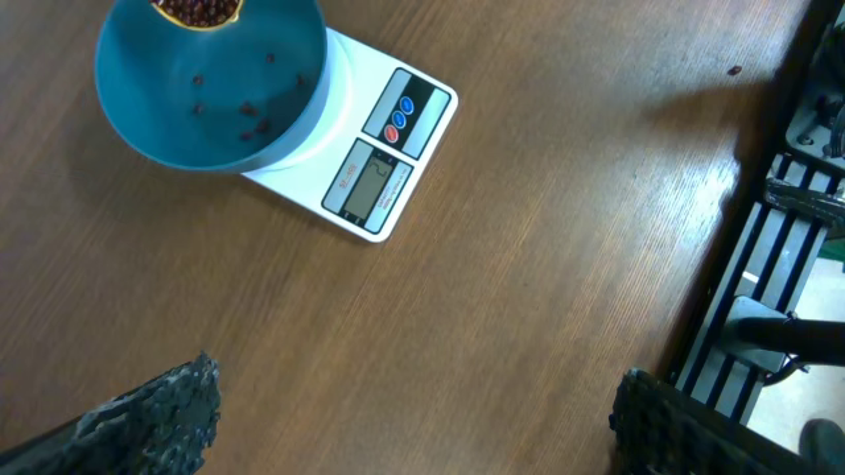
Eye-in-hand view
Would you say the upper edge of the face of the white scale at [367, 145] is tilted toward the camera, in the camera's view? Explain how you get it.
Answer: Normal (right, down, forward): [0.06, -0.09, -0.99]
Result: nope
